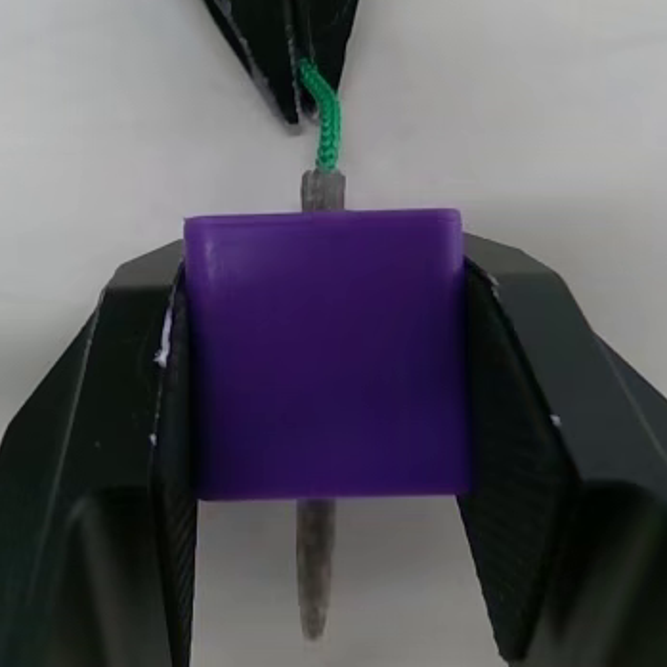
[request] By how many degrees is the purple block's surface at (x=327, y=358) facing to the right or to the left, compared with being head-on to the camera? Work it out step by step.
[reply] Normal (right, down, forward): x=0.09, y=0.09, z=-0.99
Result: 5° to the right
